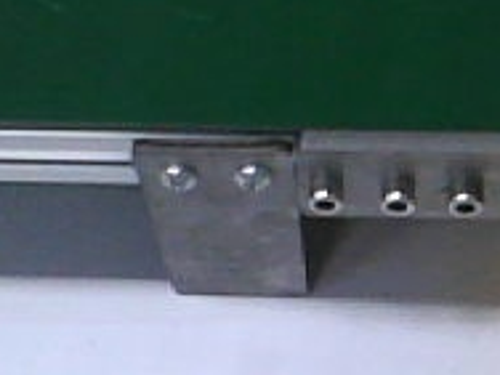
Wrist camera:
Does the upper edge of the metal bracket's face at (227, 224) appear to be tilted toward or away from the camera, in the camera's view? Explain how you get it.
Normal (right, down, forward): (-0.06, 0.87, -0.49)
Result: Toward the camera
